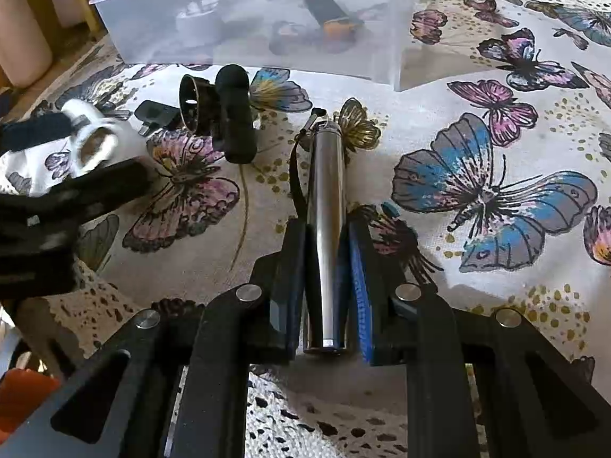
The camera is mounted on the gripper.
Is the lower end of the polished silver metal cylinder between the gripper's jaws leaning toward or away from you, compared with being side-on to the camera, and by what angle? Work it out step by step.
Ends: lower [327, 352]; upper [326, 120]
Axis, upper to lower (right, down, forward): (-0.03, 0.88, -0.47)
Result: Toward me by 31 degrees.

